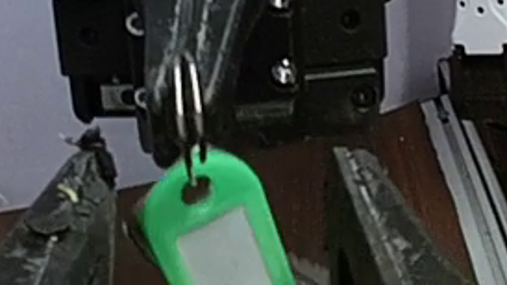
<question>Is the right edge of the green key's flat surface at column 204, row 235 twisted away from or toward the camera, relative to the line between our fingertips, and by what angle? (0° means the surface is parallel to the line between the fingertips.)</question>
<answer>3° toward</answer>
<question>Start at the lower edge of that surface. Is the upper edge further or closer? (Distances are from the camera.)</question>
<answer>closer</answer>
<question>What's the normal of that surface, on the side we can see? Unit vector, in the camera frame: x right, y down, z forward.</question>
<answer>[-0.01, 0.39, -0.92]</answer>
